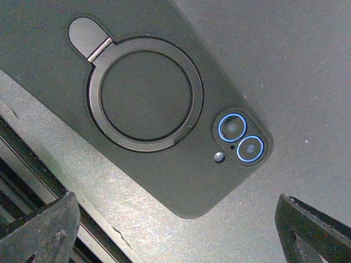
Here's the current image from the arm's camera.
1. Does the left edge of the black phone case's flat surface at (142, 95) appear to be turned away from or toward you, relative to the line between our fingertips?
Toward me.
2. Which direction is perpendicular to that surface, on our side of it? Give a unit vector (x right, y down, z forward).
[0.14, 0.29, -0.95]
